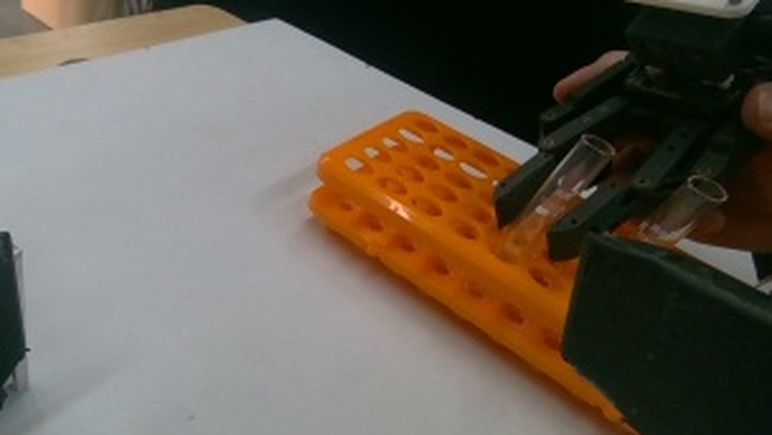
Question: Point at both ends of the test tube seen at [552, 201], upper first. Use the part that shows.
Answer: [604, 140] and [504, 258]

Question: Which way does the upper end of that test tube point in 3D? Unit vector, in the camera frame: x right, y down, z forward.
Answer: (0.45, -0.75, -0.49)

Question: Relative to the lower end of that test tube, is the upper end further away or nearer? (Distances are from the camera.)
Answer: nearer

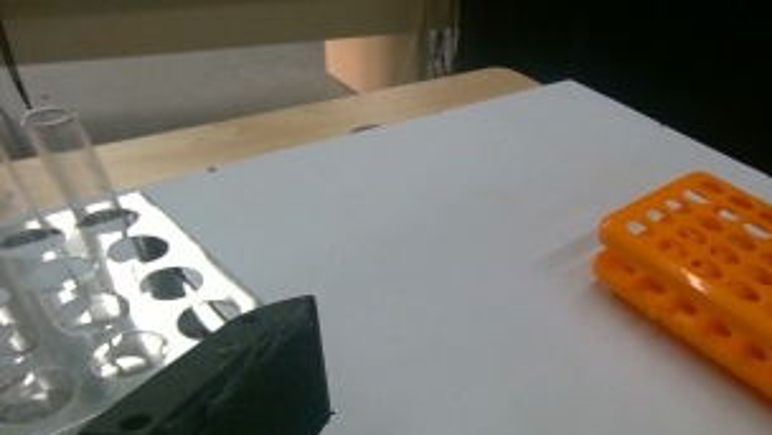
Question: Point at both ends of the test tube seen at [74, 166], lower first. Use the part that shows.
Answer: [104, 219] and [40, 107]

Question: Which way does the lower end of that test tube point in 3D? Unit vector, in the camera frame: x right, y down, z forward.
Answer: (0.06, 0.80, 0.60)

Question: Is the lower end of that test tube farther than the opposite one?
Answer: yep

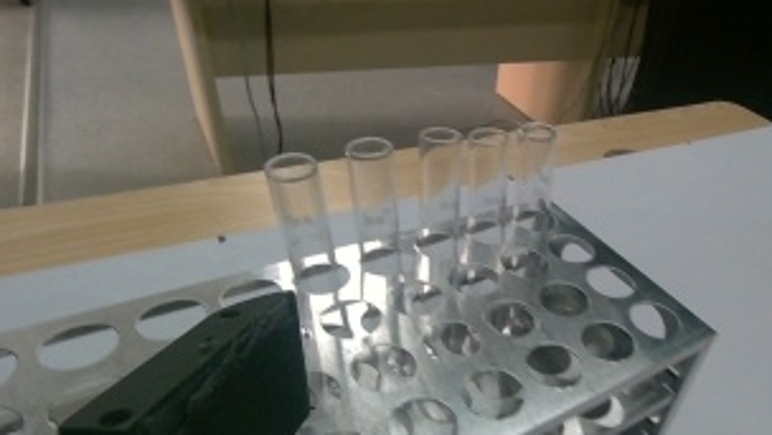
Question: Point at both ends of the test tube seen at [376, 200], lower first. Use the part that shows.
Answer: [380, 260] and [372, 138]

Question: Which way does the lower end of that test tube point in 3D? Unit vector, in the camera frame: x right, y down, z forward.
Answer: (0.03, 0.69, 0.72)

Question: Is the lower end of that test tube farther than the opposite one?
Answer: yep

